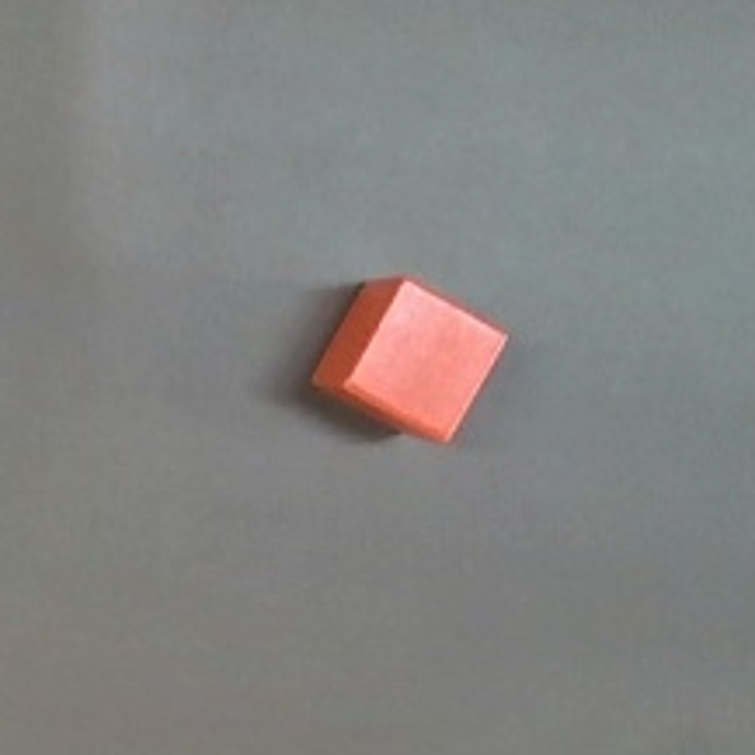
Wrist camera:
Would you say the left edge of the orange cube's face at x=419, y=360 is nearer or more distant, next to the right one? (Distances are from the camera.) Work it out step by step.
Normal (right, down, forward): [0.33, 0.03, -0.94]
Result: nearer
